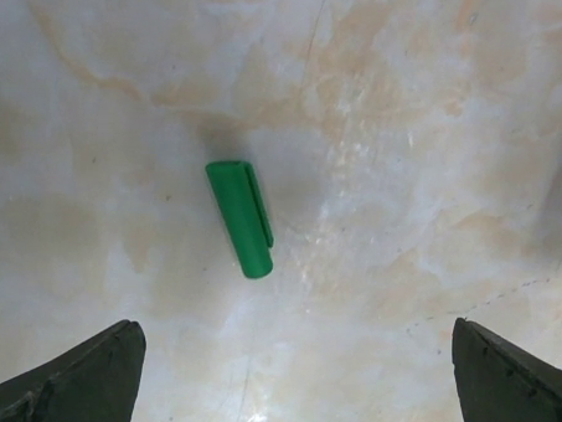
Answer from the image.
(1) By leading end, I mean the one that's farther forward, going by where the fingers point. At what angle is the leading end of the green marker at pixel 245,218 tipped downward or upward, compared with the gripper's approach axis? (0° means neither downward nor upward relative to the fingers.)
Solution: 69° up.
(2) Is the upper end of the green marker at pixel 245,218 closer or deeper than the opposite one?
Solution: Closer.
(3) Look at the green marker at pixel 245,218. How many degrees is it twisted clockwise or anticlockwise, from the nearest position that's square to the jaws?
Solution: 13° anticlockwise.
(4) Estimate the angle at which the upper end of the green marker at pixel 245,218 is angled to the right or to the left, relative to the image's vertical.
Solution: 15° left.
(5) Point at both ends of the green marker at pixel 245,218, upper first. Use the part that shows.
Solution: 229,158 and 261,277
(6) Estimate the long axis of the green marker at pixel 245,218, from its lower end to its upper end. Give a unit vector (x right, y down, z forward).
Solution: x=-0.22, y=-0.90, z=-0.38
